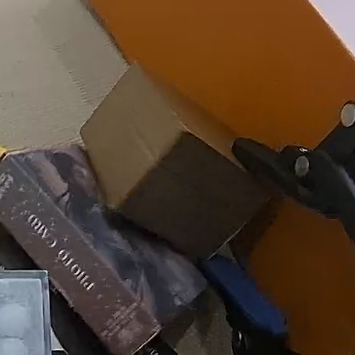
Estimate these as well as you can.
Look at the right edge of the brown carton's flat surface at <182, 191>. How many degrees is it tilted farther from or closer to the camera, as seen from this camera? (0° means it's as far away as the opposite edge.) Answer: Farther by 17 deg
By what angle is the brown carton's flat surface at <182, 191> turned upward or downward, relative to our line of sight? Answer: Down by 34 deg
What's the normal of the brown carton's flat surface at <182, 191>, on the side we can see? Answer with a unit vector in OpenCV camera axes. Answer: (0.24, 0.52, -0.82)
